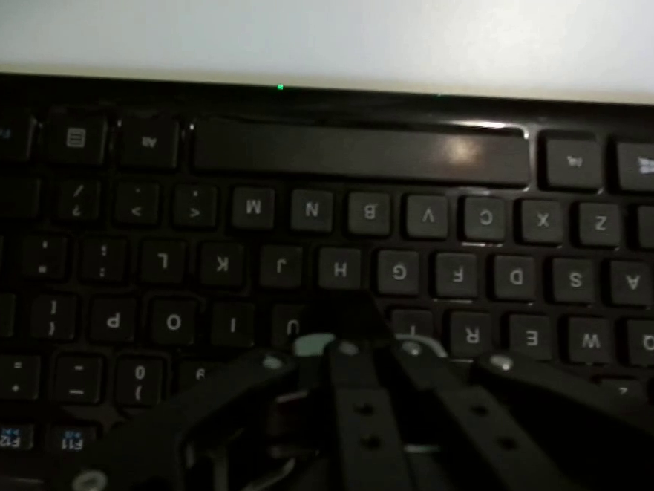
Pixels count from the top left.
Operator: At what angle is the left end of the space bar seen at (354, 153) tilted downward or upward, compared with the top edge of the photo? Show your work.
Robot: Ends: left (194, 143); right (531, 164)
Result: Upward by 4°
